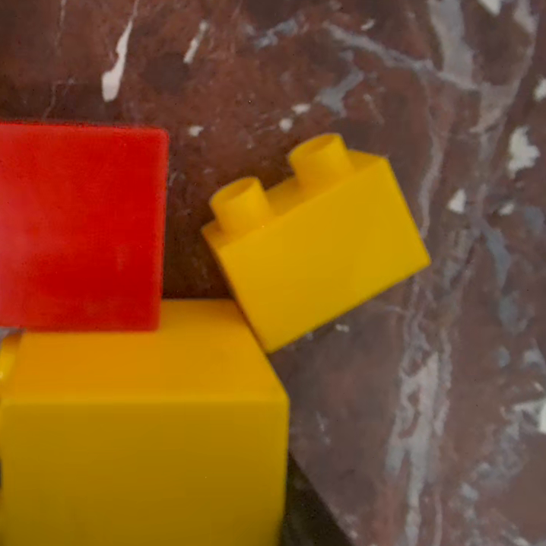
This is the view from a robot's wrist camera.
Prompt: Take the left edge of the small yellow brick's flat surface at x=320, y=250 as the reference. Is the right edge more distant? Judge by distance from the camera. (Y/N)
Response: Y

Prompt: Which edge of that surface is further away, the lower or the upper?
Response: Lower.

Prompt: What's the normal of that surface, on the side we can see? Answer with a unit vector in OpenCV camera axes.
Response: x=0.30, y=0.32, z=-0.90

